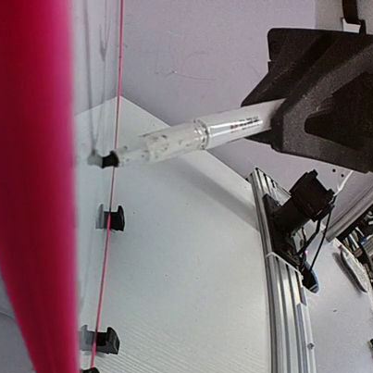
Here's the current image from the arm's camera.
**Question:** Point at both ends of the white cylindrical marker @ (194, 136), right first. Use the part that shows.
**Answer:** (286, 111) and (102, 164)

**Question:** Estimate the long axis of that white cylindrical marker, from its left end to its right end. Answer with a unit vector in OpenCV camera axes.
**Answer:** x=0.79, y=-0.30, z=0.54

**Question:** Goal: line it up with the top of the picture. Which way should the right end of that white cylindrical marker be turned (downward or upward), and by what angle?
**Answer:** Turn it 16° downward

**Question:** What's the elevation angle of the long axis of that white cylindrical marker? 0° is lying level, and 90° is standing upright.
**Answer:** 25°

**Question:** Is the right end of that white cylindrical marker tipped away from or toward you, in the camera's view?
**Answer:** Away from me

